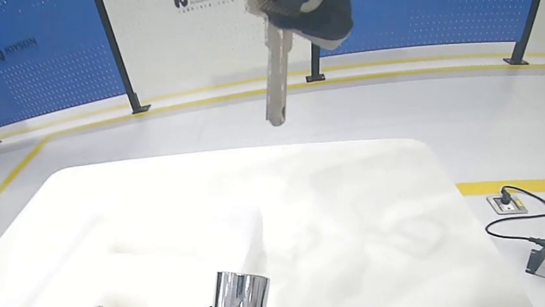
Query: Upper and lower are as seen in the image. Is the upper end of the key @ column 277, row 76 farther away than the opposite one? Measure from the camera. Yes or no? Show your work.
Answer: Ends: upper column 278, row 19; lower column 275, row 126
Axis, lower to upper (right, down, forward): [0.01, -0.95, 0.31]
Result: Yes
